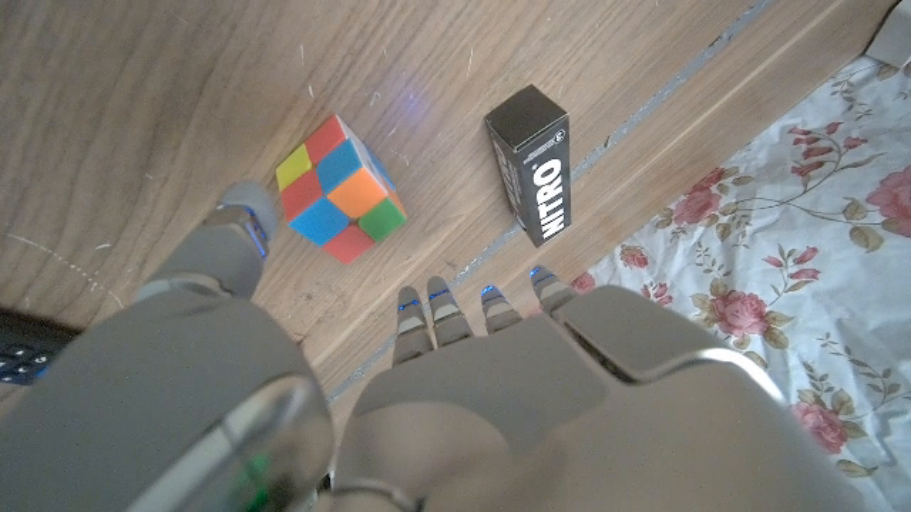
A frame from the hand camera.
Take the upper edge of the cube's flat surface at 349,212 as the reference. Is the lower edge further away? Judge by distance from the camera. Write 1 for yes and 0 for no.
1
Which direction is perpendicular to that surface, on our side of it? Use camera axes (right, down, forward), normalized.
[0.43, 0.71, -0.55]
